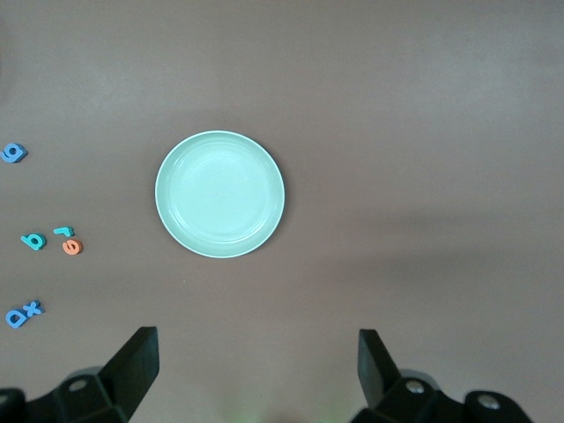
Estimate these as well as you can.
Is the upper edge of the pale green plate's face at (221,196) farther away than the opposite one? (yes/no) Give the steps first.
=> Normal (right, down, forward): x=0.02, y=0.20, z=-0.98
Result: no
